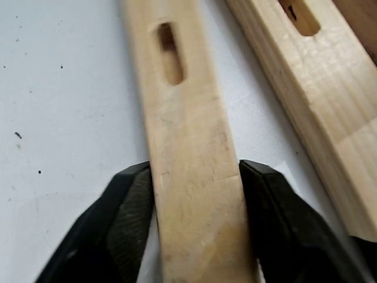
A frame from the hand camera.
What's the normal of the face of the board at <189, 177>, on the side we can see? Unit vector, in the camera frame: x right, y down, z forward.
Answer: x=-0.10, y=-0.26, z=-0.96
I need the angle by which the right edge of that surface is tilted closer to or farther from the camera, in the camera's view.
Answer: 5 degrees closer to the camera
